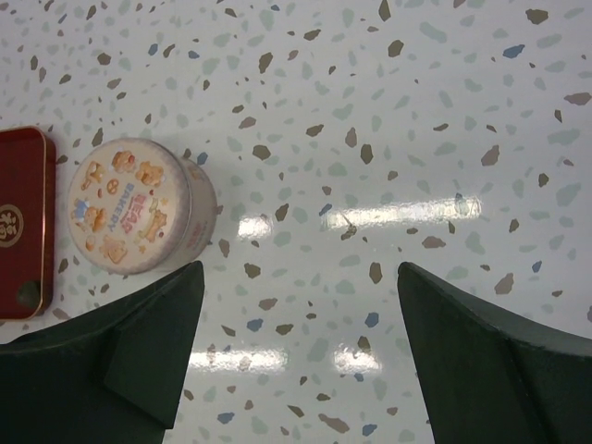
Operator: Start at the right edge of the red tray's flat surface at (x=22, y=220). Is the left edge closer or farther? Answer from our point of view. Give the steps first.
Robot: Normal (right, down, forward): [-0.27, -0.10, -0.96]
Result: farther
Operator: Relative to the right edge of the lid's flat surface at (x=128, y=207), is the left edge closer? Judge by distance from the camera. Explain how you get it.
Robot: Normal (right, down, forward): [-0.23, -0.07, -0.97]
Result: no
